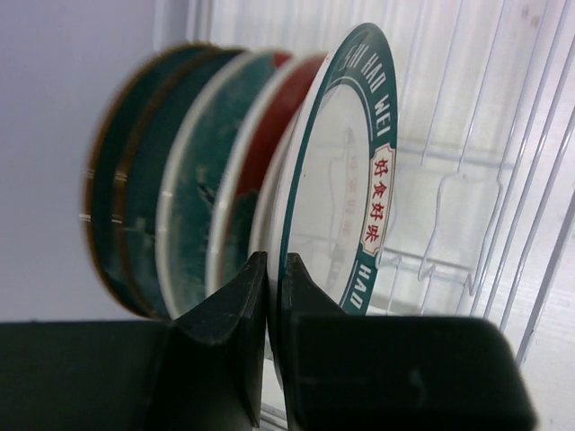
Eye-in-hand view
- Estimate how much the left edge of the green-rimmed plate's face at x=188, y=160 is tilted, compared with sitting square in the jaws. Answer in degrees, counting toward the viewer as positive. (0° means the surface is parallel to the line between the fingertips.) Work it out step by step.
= Normal (right, down, forward): x=0.83, y=0.19, z=-0.53
Line between the fingertips: x=1.00, y=-0.01, z=-0.01
Result: 57
